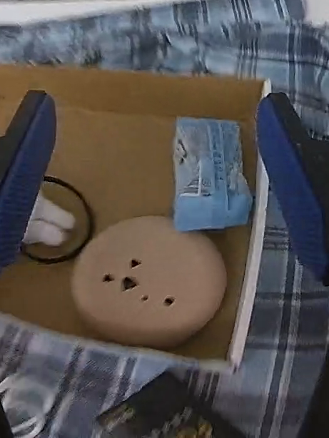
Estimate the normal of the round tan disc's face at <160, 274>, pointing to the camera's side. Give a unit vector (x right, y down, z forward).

[-0.14, -0.45, -0.88]

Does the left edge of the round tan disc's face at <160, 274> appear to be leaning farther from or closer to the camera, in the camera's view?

farther from the camera

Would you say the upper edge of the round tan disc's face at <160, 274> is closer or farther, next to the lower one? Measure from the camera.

farther

